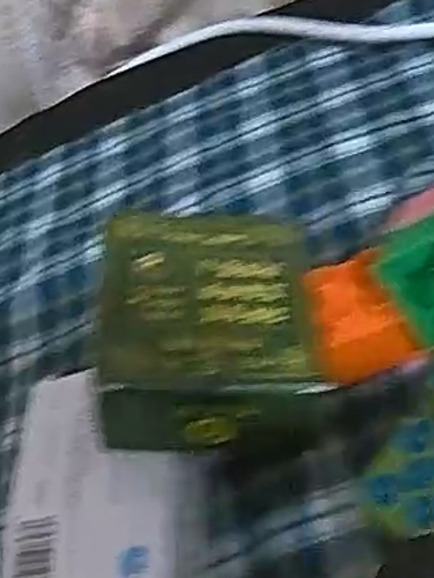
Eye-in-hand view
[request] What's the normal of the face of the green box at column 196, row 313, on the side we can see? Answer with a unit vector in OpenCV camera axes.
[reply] [0.09, -0.67, -0.74]
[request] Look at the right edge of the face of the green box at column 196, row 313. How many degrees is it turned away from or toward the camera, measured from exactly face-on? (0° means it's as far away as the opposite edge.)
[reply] away by 5 degrees
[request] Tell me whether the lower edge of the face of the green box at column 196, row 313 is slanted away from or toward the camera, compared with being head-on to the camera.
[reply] toward
